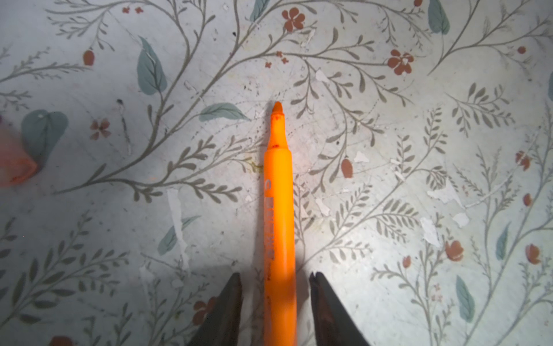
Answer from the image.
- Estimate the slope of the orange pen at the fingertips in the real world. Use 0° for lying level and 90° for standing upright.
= 1 degree
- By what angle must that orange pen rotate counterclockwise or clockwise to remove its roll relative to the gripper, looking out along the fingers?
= turn it clockwise by 1 degree
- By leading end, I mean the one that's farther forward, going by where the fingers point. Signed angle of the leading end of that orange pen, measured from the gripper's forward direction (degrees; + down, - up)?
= -54
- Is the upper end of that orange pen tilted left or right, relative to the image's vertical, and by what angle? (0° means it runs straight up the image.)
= left by 1 degree
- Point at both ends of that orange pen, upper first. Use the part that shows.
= x=277, y=101 and x=280, y=345
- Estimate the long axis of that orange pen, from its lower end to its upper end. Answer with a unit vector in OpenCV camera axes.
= [-0.01, -0.99, 0.16]
